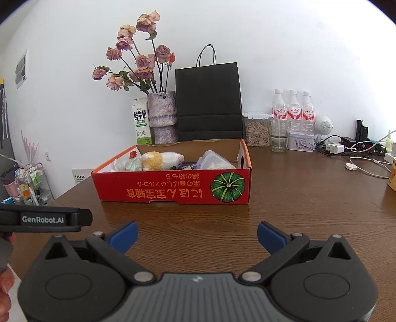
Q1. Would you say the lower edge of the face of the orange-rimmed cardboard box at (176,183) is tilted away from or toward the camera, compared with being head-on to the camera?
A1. Away from the camera

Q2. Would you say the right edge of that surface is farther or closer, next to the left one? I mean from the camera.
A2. Closer

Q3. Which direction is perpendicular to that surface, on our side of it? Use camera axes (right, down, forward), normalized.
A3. [-0.15, 0.38, -0.91]

